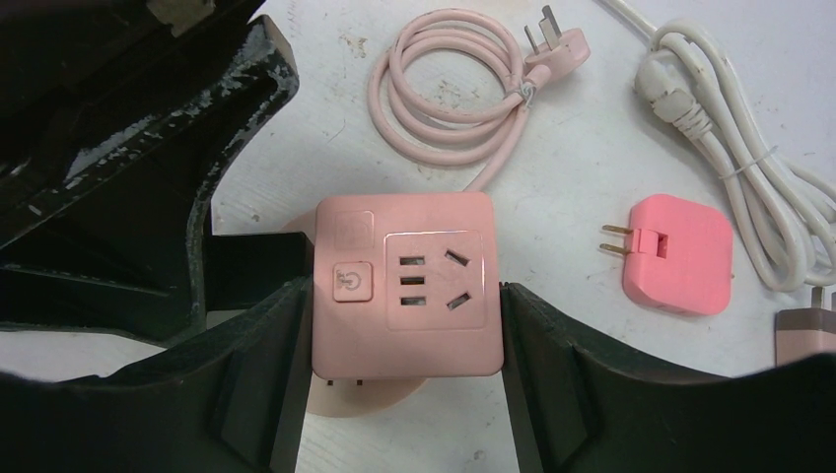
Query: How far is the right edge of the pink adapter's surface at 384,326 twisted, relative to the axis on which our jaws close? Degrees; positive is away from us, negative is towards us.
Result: -3
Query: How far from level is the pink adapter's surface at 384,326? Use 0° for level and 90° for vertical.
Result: 9 deg
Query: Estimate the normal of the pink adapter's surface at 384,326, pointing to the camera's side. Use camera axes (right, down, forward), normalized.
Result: x=-0.04, y=-0.21, z=-0.98
